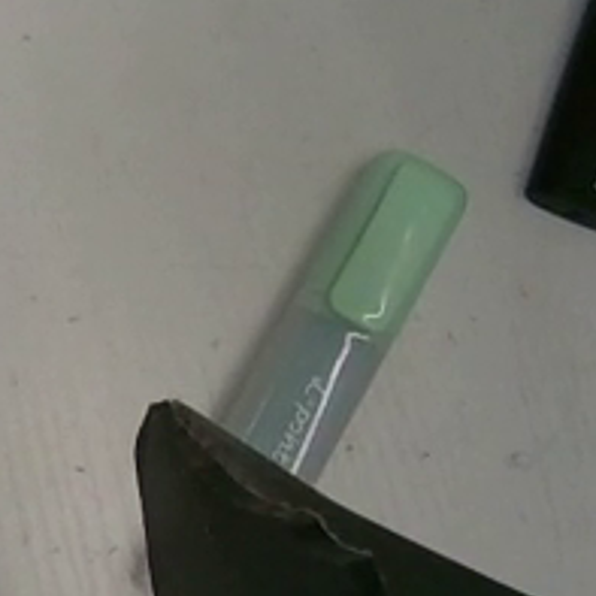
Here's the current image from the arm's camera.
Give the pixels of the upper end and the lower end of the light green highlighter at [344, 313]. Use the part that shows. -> [428, 163] and [262, 456]
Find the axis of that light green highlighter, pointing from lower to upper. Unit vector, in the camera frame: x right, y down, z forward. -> [0.46, -0.85, 0.26]
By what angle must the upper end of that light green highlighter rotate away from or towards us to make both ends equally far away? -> Turn it towards us by 16°
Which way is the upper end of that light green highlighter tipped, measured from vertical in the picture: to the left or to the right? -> Right
